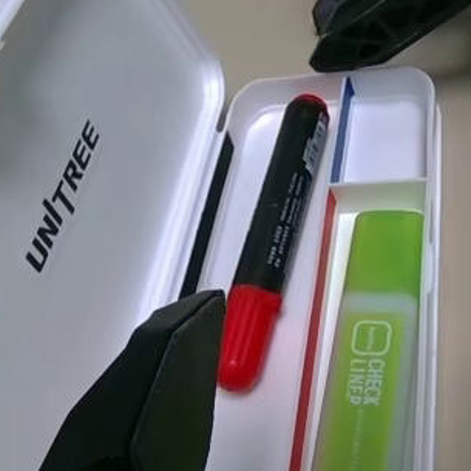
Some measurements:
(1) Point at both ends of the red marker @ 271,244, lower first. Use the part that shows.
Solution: 231,390 and 313,95
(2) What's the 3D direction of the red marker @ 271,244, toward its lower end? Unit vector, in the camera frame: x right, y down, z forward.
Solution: [-0.26, 0.83, -0.50]
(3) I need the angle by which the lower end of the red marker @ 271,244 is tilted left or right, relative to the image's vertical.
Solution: Left by 16 deg.
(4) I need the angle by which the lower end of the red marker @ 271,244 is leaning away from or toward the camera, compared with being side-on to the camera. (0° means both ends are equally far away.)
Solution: Toward the camera by 32 deg.
